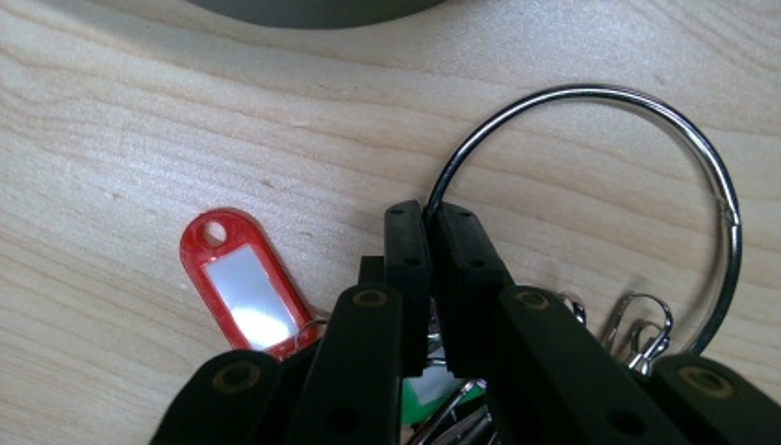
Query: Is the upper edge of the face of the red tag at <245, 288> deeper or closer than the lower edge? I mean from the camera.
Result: Closer.
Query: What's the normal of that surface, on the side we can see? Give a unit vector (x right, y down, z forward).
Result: [0.07, 0.21, -0.97]
